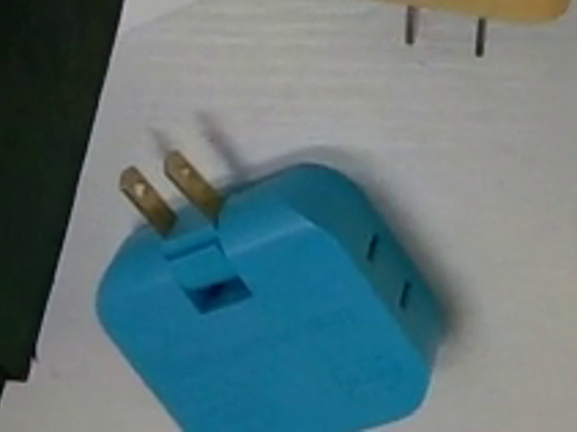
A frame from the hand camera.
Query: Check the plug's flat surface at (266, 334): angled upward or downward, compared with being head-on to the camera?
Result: down
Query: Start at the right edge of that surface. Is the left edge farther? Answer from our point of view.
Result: yes
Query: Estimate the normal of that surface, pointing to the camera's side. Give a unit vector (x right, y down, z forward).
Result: (-0.30, 0.65, -0.70)
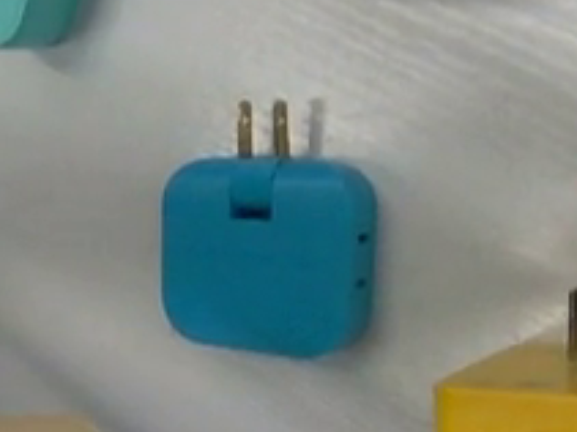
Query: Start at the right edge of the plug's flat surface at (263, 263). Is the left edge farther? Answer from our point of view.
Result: yes
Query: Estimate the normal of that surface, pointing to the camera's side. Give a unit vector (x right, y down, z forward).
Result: (-0.50, 0.07, -0.86)
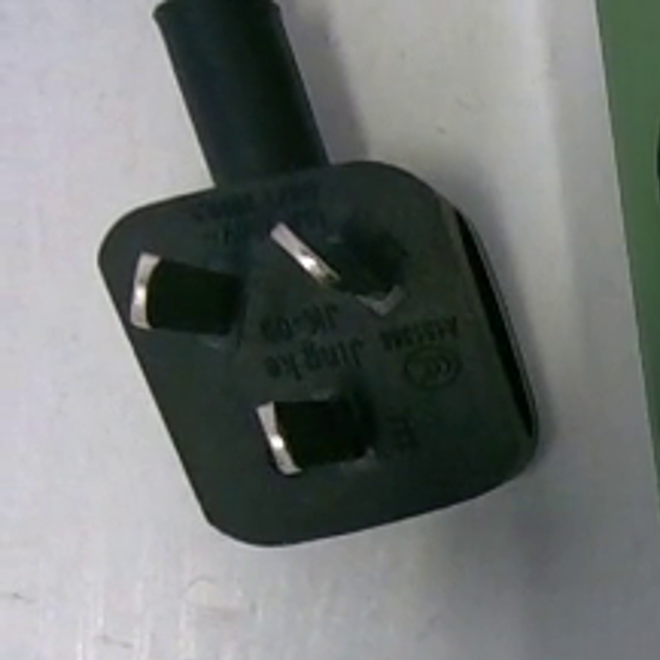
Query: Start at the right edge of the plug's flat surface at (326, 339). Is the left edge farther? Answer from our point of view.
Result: yes
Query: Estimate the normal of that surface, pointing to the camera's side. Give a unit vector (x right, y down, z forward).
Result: (-0.17, -0.04, -0.98)
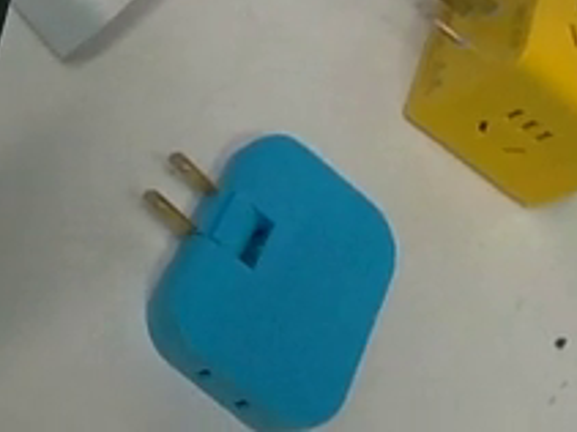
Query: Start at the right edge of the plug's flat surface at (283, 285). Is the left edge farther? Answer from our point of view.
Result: no
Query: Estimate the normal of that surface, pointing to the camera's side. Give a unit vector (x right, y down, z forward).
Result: (0.53, -0.23, -0.81)
